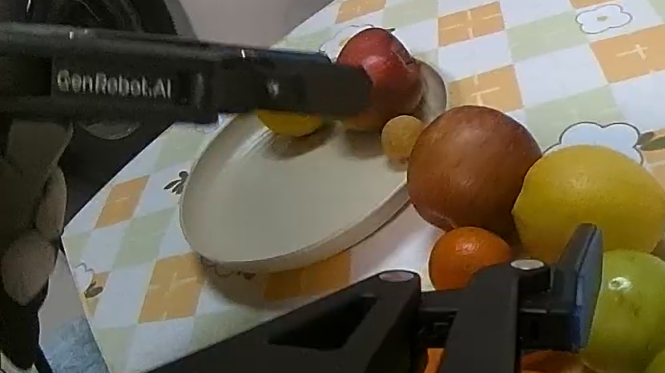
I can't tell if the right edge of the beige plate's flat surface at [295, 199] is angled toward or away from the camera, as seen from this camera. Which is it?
toward the camera
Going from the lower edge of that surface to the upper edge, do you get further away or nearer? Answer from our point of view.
further away
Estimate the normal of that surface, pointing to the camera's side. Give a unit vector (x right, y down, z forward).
x=-0.42, y=-0.71, z=-0.56
